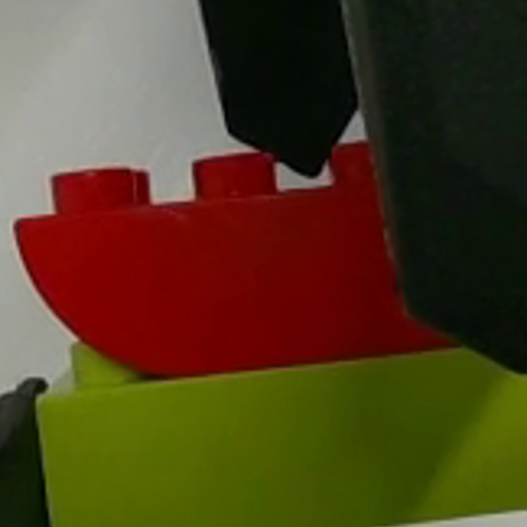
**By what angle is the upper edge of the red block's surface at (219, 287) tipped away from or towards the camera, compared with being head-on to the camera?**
Towards by 7°

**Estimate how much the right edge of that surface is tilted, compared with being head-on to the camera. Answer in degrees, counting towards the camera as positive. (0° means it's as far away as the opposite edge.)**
4

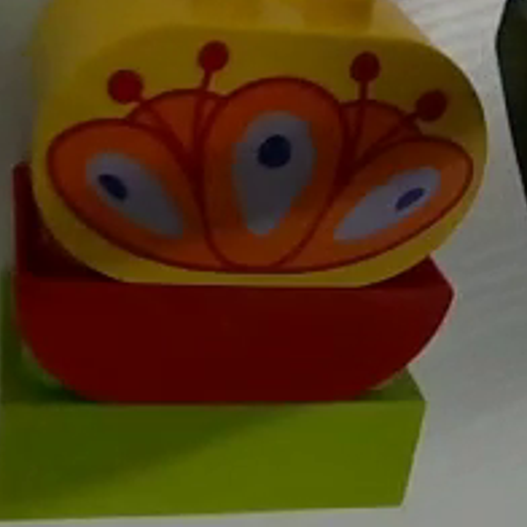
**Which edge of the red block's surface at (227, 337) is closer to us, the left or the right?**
Left

